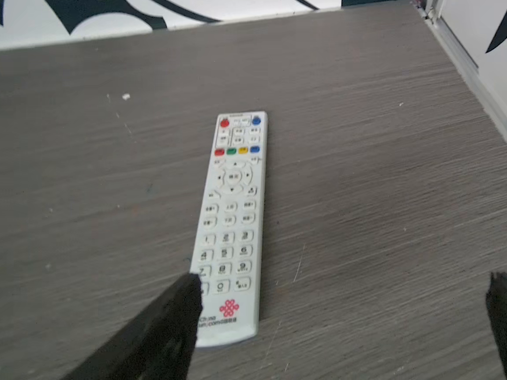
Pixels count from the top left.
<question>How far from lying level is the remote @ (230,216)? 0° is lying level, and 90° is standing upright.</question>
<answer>2°</answer>
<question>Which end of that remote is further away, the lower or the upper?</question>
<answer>upper</answer>
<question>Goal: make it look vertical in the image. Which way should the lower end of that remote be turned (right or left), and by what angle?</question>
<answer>turn it right by 4°</answer>
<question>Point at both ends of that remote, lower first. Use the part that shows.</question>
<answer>(221,345) and (238,109)</answer>
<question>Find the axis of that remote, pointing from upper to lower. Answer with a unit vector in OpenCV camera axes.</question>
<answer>[0.00, 0.88, -0.48]</answer>
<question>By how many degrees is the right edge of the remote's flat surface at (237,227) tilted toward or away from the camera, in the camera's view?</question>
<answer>toward by 16°</answer>
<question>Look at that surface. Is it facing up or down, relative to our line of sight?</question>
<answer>up</answer>
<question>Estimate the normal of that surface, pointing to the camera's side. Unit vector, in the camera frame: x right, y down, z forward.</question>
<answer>[-0.22, -0.46, -0.86]</answer>
